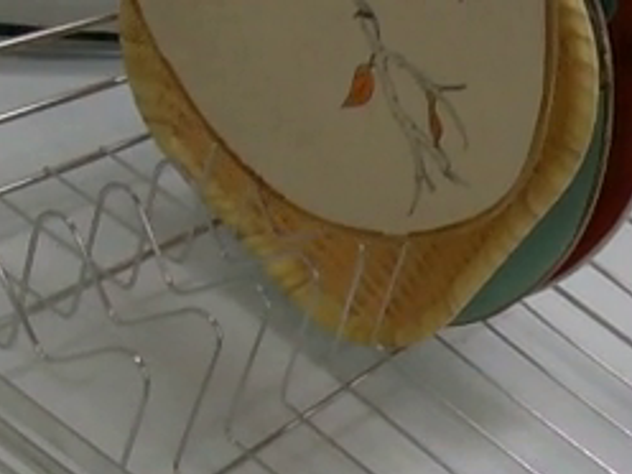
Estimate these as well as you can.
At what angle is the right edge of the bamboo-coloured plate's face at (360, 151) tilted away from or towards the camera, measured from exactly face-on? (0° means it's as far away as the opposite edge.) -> towards by 37°
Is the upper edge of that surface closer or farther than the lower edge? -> closer
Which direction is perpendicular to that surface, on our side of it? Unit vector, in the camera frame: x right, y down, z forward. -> (-0.60, 0.35, -0.72)
